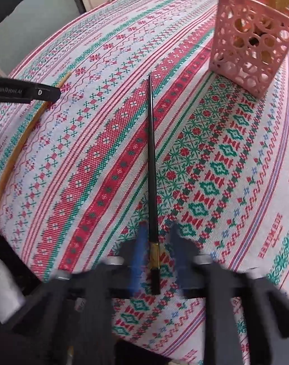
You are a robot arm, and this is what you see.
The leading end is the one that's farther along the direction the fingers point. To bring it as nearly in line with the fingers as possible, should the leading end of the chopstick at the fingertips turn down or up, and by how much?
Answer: Turn it down by 60 deg.
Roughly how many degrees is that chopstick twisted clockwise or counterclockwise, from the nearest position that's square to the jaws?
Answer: Counterclockwise by 2 deg.
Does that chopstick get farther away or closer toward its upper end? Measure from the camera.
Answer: Farther away.
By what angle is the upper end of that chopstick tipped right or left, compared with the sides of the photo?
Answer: Left by 2 deg.
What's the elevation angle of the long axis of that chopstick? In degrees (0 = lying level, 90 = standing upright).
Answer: 4 deg.
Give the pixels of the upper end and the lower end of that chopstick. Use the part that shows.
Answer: <150, 73> and <156, 294>
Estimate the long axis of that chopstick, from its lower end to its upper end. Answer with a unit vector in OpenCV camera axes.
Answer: [-0.01, -0.96, 0.28]
